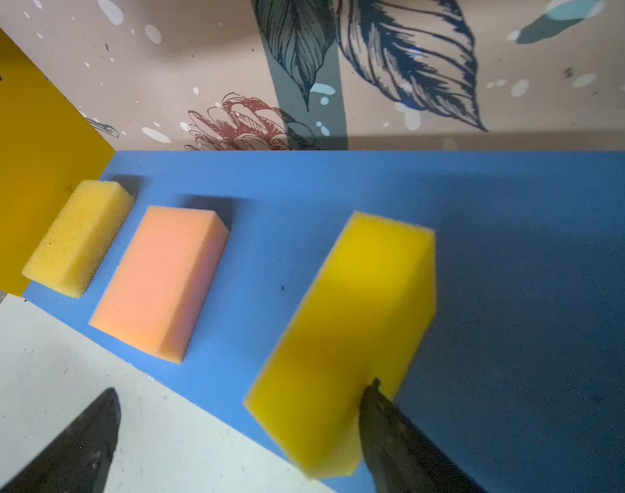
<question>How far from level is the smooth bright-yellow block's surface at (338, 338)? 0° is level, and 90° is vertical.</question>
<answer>4°</answer>
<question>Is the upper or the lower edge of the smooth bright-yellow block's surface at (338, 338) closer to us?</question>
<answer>lower</answer>
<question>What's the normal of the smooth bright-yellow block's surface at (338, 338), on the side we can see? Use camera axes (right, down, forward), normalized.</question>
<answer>(-0.11, -0.50, -0.86)</answer>
